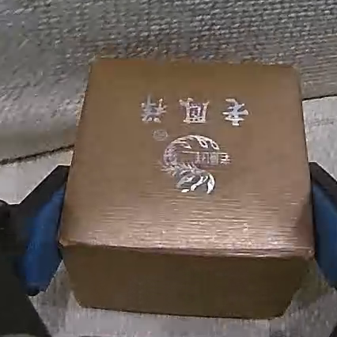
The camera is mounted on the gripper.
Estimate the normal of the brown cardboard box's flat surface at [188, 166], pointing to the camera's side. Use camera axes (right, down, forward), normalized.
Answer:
(0.00, -0.48, -0.88)
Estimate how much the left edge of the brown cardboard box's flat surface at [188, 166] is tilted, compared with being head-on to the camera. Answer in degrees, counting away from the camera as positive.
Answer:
-2
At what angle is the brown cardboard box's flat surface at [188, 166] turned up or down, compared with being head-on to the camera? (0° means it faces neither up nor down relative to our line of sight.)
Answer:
Up by 29 degrees
